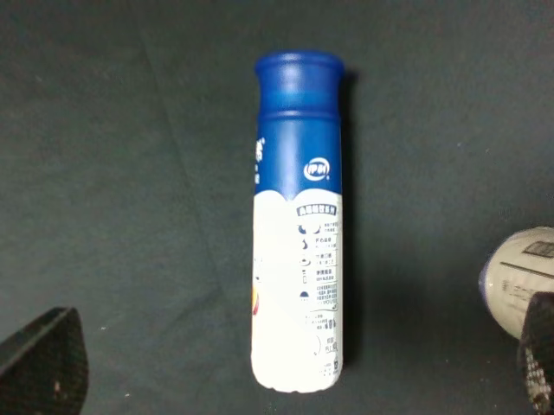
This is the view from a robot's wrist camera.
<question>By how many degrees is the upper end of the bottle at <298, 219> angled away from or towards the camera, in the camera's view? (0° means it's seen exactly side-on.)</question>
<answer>3° towards</answer>
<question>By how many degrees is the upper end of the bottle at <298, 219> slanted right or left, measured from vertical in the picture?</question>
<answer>0°</answer>
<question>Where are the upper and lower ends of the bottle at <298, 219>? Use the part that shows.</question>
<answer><299, 50> and <298, 392></answer>
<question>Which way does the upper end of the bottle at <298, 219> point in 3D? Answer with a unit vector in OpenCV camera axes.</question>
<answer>[0.00, -1.00, -0.02]</answer>
